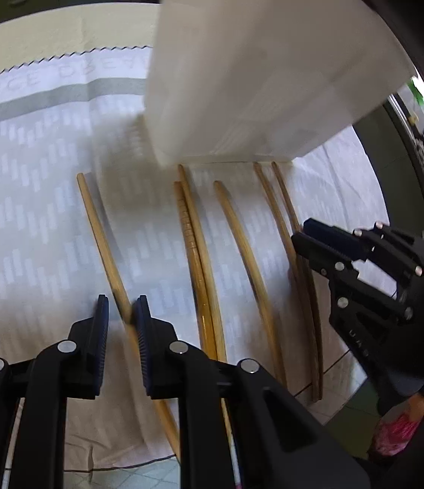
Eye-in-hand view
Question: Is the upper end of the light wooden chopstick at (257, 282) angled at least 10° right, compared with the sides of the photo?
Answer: no

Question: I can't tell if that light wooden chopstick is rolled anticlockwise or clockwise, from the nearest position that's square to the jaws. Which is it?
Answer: anticlockwise

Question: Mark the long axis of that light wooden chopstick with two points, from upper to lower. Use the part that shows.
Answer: (214, 181) and (282, 387)

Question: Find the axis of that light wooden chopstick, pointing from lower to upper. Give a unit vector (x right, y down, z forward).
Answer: (-0.40, -0.92, -0.04)

